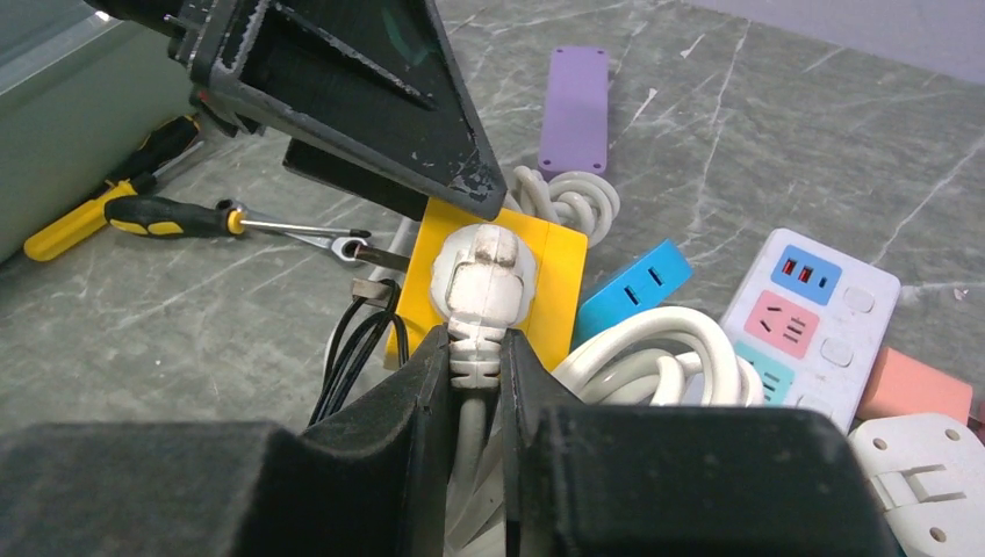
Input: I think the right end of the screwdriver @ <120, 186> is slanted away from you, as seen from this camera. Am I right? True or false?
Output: True
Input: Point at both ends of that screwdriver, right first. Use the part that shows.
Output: <195, 121> and <34, 260>
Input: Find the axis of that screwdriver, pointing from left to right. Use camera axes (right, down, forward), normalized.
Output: x=0.44, y=-0.77, z=0.46
